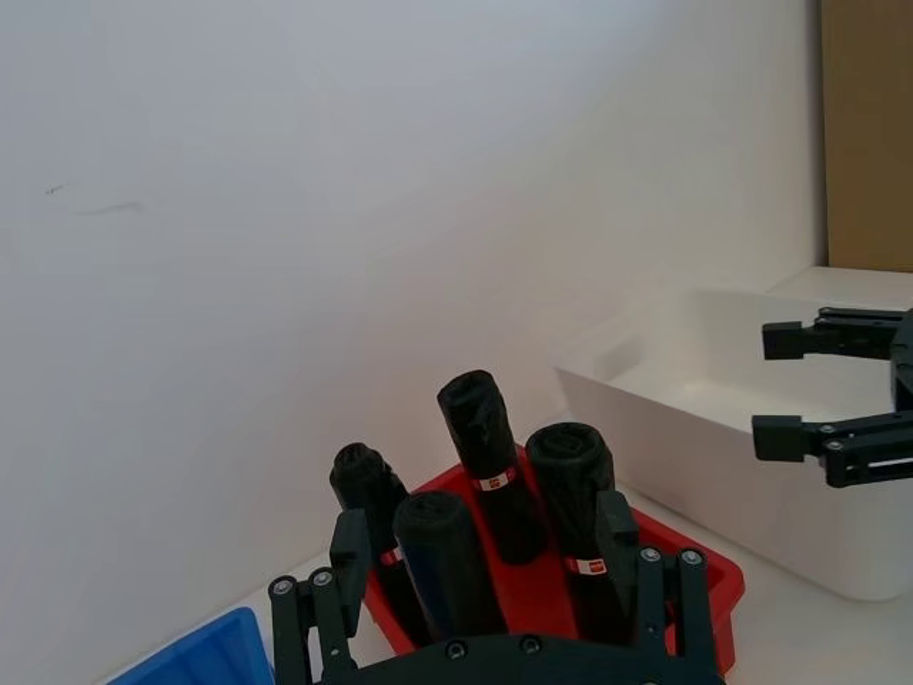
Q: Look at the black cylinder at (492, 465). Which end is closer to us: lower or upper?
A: upper
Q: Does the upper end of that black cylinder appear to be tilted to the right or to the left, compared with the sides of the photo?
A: left
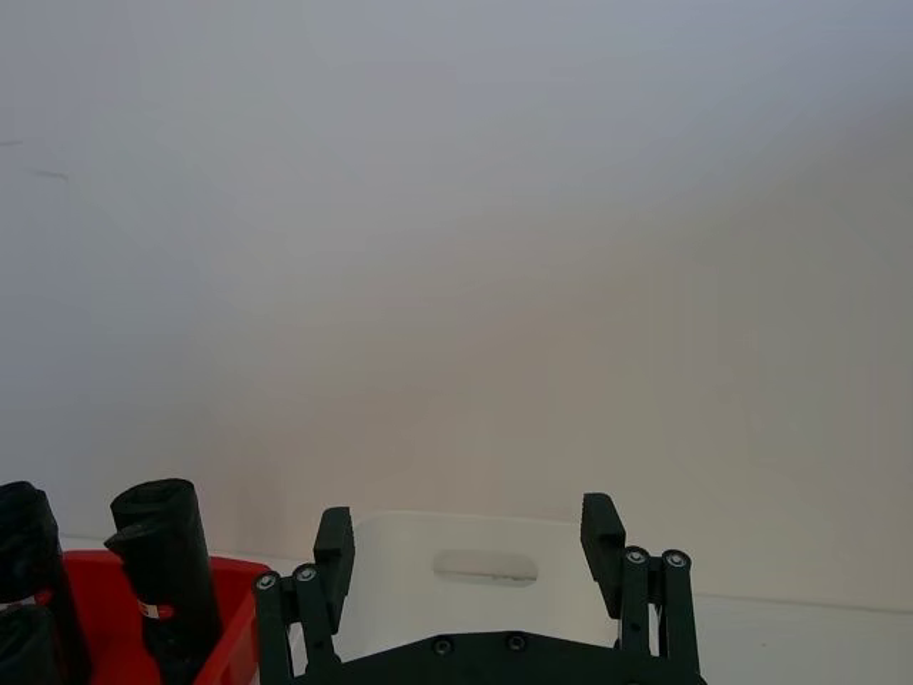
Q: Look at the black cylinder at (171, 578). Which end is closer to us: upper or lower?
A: upper
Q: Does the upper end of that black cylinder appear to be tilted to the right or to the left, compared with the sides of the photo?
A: left
